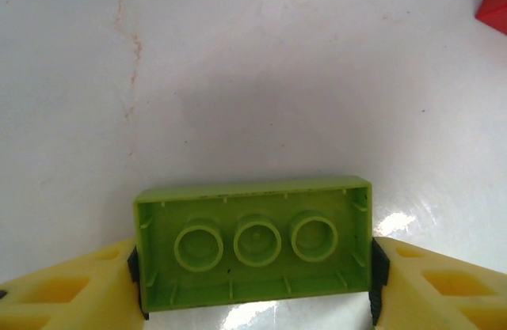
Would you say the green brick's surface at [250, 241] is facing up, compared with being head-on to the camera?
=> Nope
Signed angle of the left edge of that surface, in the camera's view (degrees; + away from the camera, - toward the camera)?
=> -5
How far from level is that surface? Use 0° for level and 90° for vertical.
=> 2°
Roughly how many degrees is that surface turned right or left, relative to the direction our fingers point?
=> Right by 6°
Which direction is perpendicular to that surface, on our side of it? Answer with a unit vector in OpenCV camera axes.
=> (0.09, 0.15, -0.99)
